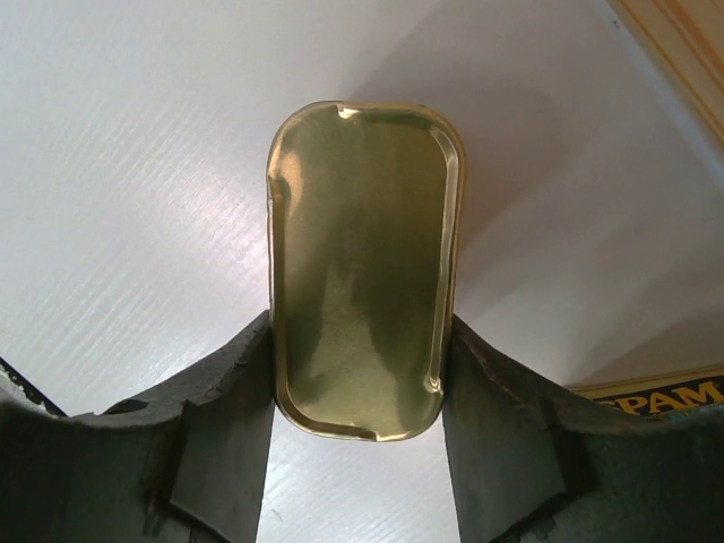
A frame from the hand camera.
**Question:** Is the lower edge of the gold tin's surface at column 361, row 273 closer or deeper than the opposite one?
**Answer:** Deeper

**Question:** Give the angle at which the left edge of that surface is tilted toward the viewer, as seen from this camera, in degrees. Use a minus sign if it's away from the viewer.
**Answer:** -6

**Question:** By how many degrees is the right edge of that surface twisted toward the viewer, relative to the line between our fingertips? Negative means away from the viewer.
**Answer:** 6

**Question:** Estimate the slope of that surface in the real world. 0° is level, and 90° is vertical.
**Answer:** 6 degrees

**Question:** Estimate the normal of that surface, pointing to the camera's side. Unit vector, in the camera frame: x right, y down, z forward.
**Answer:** [-0.10, 0.21, -0.97]

